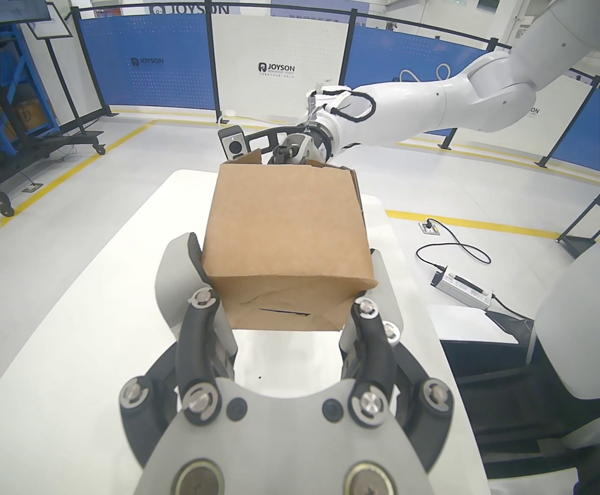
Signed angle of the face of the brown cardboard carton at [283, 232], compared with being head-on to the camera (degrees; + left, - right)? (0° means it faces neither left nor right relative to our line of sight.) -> -4
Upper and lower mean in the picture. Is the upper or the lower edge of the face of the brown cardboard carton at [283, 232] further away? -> The upper edge
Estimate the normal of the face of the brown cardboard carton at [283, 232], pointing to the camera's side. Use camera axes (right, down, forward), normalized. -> [0.12, -0.46, -0.88]
